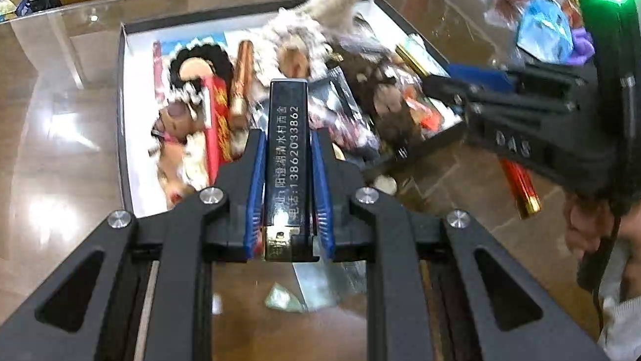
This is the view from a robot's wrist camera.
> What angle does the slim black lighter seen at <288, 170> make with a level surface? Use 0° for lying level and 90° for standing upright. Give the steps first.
Ends: lower <286, 261>; upper <289, 78>
Axis, upper to lower (right, down, forward): x=0.04, y=0.92, z=-0.39
Up: x=0.19, y=-0.42, z=-0.89
Result: 2°
